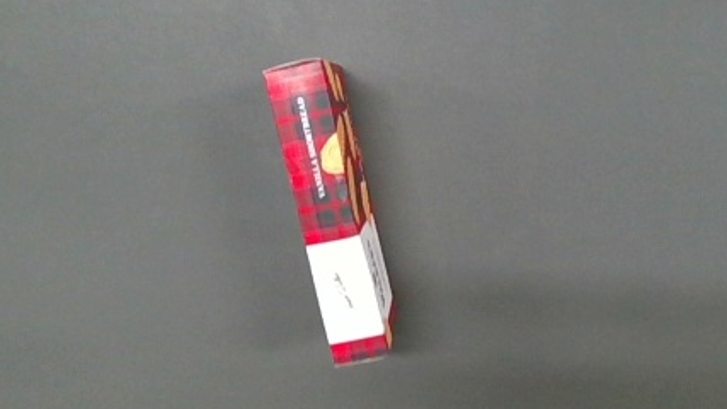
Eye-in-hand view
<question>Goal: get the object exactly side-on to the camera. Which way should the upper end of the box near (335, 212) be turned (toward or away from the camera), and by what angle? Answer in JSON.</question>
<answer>{"turn": "away", "degrees": 6}</answer>
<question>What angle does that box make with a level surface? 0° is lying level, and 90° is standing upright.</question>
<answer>1 deg.</answer>
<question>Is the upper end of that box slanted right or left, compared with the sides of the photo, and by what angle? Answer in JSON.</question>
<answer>{"direction": "left", "degrees": 13}</answer>
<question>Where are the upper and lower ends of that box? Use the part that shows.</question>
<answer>(299, 61) and (370, 359)</answer>
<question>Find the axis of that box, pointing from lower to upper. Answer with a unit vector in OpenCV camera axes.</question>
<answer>x=-0.22, y=-0.97, z=-0.10</answer>
